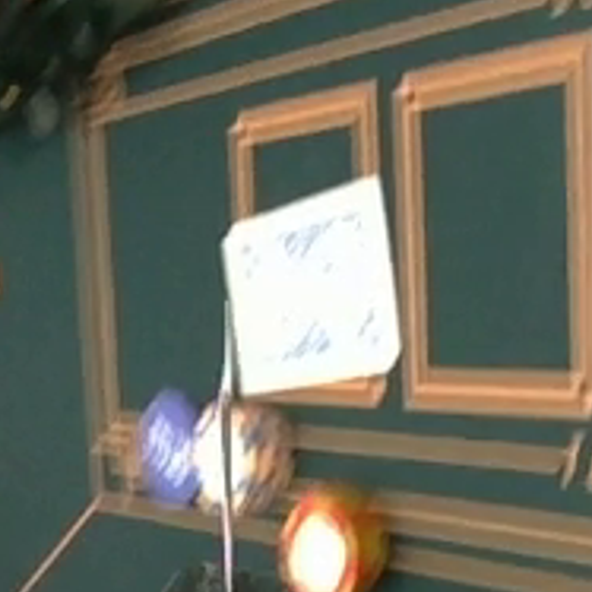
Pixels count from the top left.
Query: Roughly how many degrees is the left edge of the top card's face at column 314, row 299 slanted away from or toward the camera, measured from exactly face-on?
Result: 49 deg away
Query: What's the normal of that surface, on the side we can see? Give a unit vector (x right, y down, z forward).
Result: [-0.77, 0.04, -0.64]
